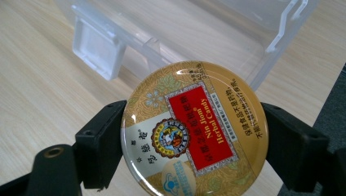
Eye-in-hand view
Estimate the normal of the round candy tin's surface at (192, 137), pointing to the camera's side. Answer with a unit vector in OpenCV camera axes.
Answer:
x=-0.03, y=-0.23, z=-0.97
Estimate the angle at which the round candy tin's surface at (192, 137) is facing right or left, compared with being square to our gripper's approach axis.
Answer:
2 degrees left
